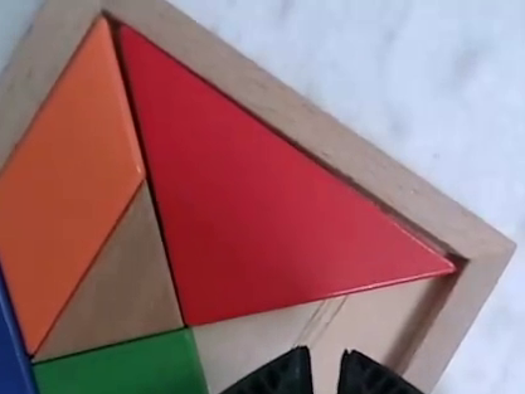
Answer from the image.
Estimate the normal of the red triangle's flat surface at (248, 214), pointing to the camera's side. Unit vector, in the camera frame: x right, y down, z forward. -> x=0.03, y=-0.11, z=-0.99
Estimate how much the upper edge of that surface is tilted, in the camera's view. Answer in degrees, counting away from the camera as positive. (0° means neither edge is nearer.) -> 4
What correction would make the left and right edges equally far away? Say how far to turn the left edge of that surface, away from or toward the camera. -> 0 degrees
